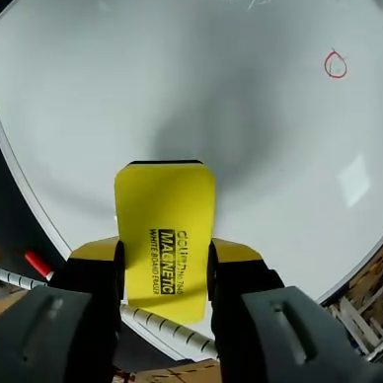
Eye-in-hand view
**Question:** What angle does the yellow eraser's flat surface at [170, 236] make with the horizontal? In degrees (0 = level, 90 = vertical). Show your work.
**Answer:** Normal (right, down, forward): (0.09, 0.19, -0.98)
Up: (0.04, 0.26, -0.96)
Result: 5 degrees

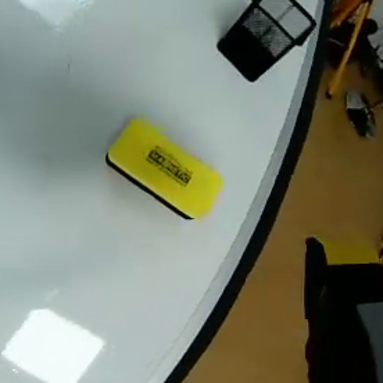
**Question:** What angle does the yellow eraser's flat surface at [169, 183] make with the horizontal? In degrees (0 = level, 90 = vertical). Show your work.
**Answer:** Normal (right, down, forward): (0.40, -0.17, -0.90)
Up: (0.41, -0.15, -0.90)
Result: 2 degrees

